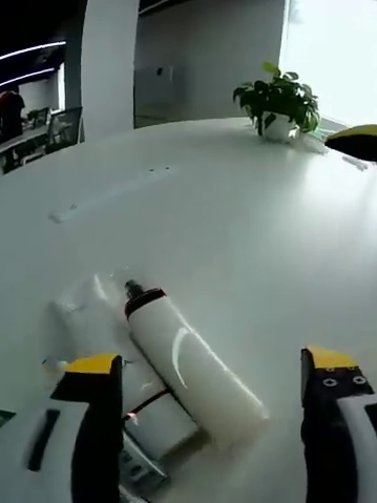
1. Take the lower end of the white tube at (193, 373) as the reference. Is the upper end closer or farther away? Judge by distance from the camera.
Farther away
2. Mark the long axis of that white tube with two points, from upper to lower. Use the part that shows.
(141, 305) and (252, 434)
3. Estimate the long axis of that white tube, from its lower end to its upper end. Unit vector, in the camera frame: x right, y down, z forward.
x=-0.58, y=-0.56, z=0.59
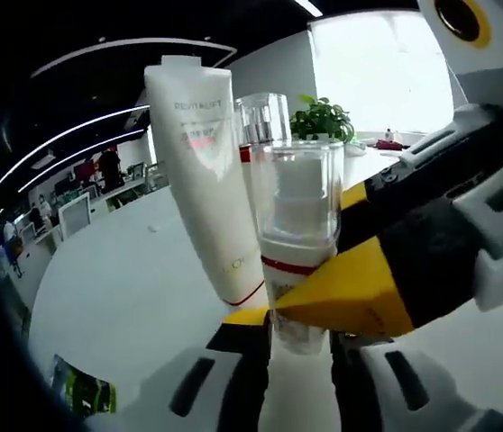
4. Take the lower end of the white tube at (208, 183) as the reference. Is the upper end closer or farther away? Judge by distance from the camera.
Closer
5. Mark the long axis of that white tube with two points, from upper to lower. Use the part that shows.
(192, 54) and (249, 310)
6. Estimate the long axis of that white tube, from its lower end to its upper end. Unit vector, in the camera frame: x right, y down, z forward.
x=-0.21, y=-0.93, z=-0.30
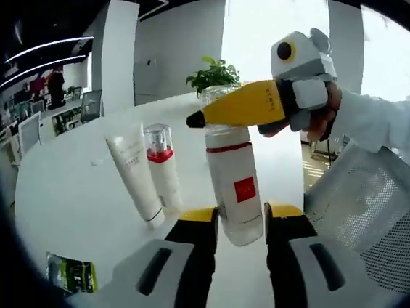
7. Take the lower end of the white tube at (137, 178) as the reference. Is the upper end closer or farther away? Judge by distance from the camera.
Closer
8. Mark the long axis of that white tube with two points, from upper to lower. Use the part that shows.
(123, 128) and (158, 226)
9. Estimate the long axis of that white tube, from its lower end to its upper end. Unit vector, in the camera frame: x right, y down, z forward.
x=-0.06, y=-0.88, z=-0.47
